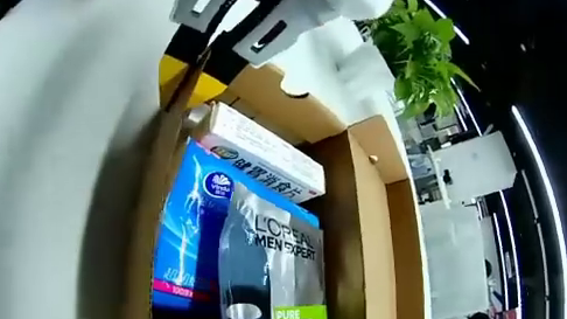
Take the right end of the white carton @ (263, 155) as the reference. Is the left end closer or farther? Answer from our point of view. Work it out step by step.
Ends: left (202, 118); right (322, 194)
Axis, right to left (right, down, forward): x=-0.66, y=-0.46, z=-0.59
Result: closer

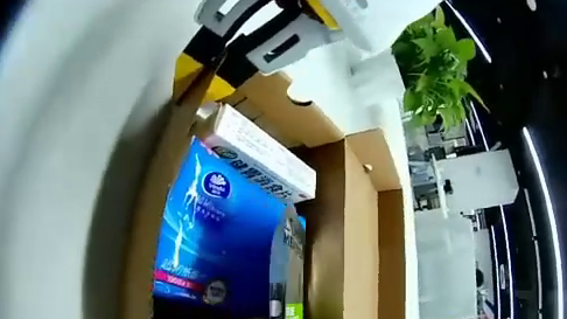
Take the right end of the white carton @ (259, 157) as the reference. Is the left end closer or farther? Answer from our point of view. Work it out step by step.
Ends: left (204, 117); right (314, 197)
Axis, right to left (right, down, forward): x=-0.62, y=-0.50, z=-0.60
Result: closer

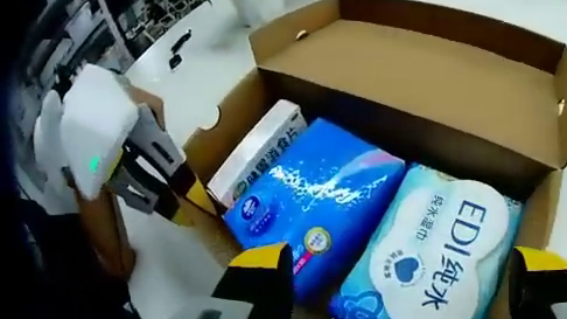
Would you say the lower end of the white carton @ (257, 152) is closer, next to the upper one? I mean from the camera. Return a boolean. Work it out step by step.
Ends: lower (218, 199); upper (299, 107)
Axis, upper to lower (right, down, forward): x=-0.65, y=0.73, z=-0.19
Result: true

